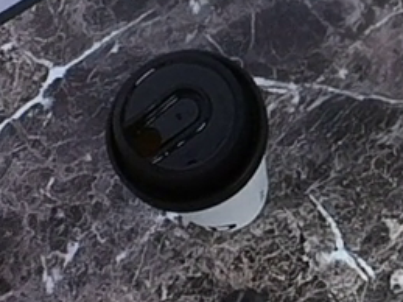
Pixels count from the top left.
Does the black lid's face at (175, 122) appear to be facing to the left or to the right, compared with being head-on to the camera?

to the left

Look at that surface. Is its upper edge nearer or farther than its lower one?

farther

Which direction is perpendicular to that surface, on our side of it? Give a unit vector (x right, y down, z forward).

(-0.21, -0.39, -0.90)

